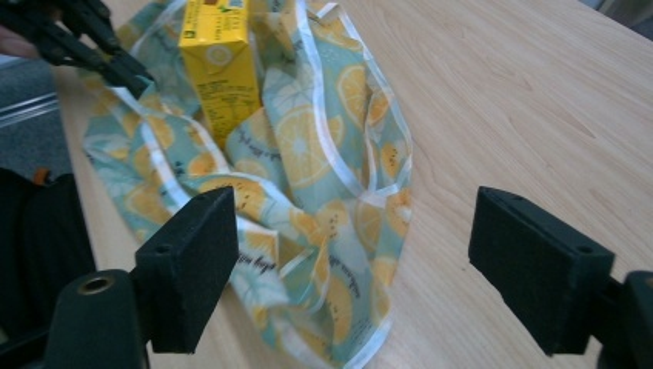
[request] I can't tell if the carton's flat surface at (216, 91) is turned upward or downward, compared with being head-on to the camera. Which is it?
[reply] Downward.
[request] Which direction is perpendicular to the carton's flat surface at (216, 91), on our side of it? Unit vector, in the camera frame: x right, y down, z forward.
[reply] (0.18, 0.82, -0.54)
